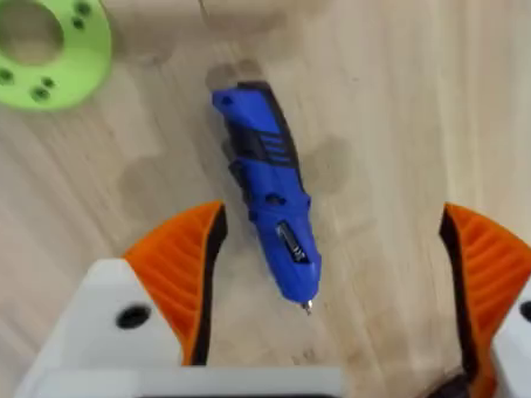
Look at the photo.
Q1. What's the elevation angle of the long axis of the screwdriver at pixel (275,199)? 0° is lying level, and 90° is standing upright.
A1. 1 degree.

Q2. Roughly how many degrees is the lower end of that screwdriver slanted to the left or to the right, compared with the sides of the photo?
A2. To the right by 16 degrees.

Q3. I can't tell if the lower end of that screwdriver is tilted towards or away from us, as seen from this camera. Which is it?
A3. Away from us.

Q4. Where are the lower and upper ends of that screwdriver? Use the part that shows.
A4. (308,314) and (242,82)

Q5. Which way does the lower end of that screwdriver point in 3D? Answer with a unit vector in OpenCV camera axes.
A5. x=0.25, y=0.87, z=0.43

